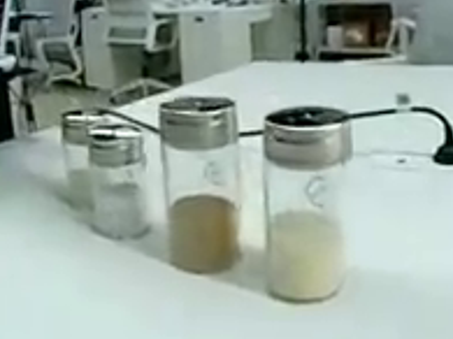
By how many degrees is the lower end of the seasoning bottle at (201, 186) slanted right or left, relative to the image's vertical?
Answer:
3 deg right
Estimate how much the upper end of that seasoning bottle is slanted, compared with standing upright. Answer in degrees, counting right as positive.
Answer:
0
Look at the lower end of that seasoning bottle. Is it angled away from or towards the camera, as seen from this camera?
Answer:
away from the camera
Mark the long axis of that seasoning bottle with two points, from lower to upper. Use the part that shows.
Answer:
(206, 273) and (197, 98)
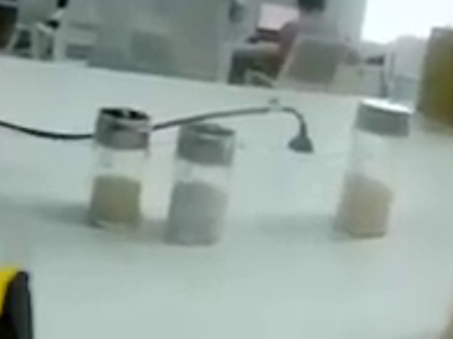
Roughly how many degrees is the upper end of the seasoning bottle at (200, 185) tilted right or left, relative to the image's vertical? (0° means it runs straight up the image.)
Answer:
8 deg right
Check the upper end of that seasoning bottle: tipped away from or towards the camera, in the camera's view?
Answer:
towards the camera
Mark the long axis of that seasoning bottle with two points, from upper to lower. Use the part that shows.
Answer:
(209, 123) and (192, 246)
